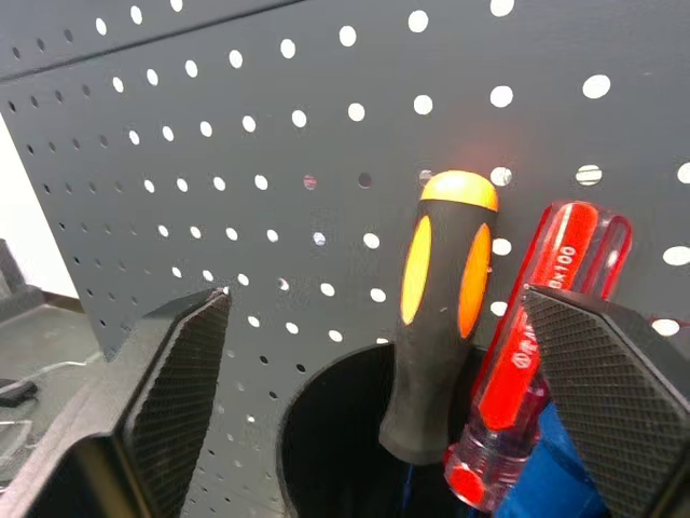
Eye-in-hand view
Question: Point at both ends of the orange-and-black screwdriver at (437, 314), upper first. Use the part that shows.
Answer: (465, 171) and (407, 462)

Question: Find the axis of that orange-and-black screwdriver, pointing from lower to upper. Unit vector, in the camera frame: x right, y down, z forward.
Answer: [0.17, -0.98, -0.07]

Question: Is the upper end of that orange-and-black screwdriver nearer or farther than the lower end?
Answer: nearer

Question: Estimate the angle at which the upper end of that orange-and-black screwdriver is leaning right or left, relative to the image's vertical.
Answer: 11 degrees right

